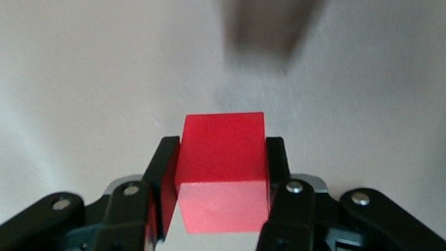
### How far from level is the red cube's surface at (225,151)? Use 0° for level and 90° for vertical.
87°

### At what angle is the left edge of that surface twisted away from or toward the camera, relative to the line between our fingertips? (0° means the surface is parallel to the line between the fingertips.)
3° away

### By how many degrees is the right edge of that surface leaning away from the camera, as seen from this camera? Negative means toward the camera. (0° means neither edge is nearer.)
-6

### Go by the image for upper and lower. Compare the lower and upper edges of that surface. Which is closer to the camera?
lower

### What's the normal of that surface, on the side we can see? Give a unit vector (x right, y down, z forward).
[-0.09, -0.67, -0.73]

